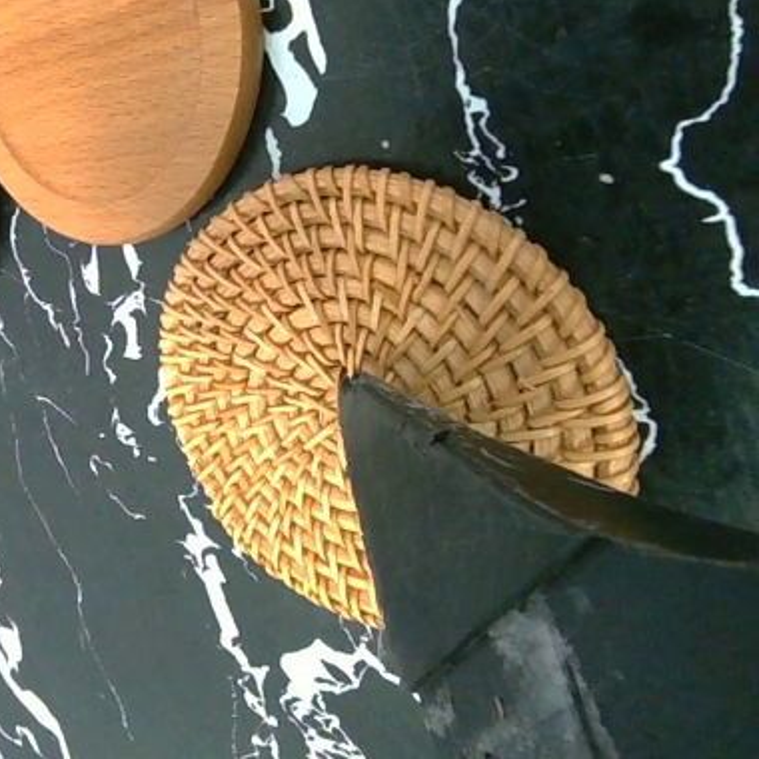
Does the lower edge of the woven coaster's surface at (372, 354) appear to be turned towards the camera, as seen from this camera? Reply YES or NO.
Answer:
NO
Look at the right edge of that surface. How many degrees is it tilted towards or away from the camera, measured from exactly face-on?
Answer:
Towards the camera by 25°.
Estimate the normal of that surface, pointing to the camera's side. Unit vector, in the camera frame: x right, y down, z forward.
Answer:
[-0.39, 0.32, -0.86]
